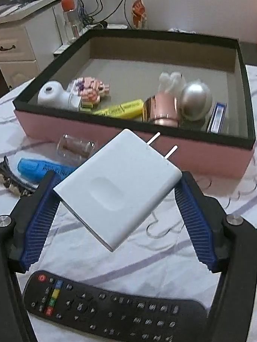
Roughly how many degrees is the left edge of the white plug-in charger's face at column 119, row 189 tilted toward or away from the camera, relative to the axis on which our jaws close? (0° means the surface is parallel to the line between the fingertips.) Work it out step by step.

Normal (right, down, forward): [0.06, -0.36, -0.93]
Line between the fingertips: [1.00, 0.00, 0.05]
Result: 1 degree toward the camera

